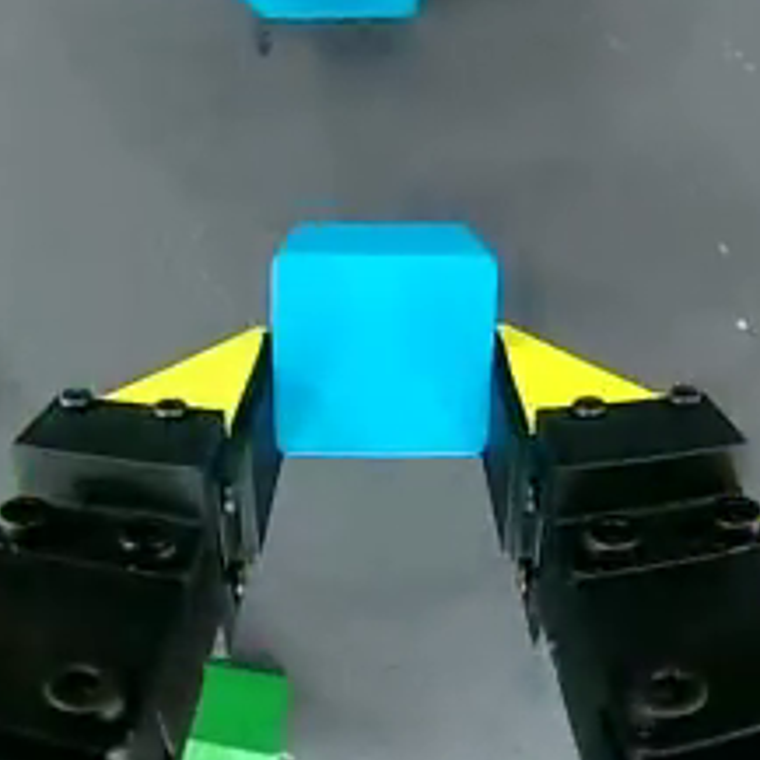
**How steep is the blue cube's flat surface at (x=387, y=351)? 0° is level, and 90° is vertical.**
4°

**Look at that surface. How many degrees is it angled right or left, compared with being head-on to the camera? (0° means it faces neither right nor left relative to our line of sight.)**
Left by 1°

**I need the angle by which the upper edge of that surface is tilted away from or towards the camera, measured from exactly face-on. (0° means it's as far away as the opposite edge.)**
Towards by 19°

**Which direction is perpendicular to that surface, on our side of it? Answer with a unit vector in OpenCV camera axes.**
(-0.02, 0.37, -0.93)

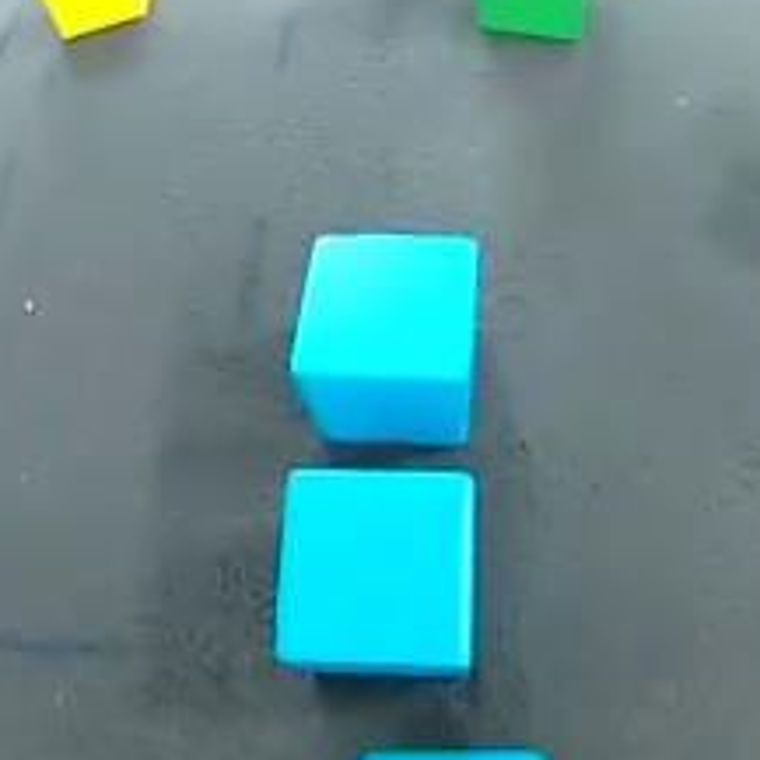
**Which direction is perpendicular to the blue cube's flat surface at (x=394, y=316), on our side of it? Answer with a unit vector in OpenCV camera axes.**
(-0.11, -0.45, -0.88)

